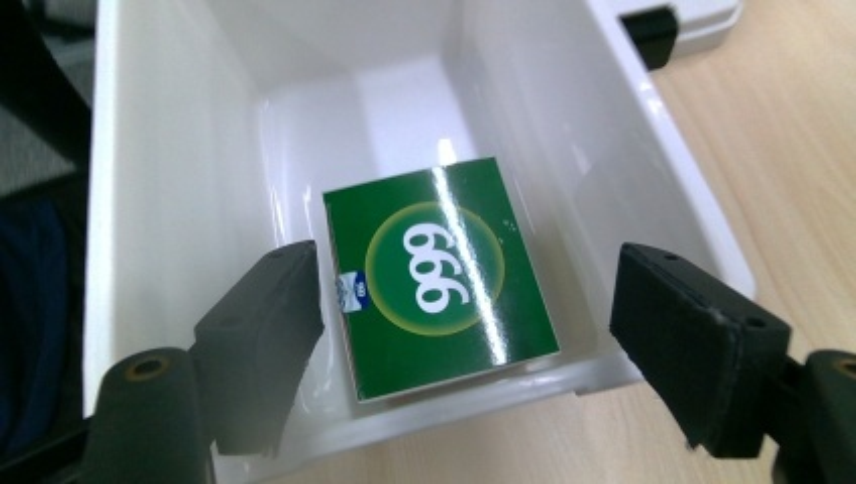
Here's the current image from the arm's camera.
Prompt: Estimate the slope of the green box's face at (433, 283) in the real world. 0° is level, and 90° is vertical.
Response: 1°

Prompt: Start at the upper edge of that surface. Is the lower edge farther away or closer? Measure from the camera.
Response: closer

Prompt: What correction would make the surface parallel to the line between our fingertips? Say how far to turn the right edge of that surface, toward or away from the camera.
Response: turn it away from the camera by 3°

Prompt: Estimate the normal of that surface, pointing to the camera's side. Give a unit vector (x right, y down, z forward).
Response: [-0.04, -0.36, -0.93]

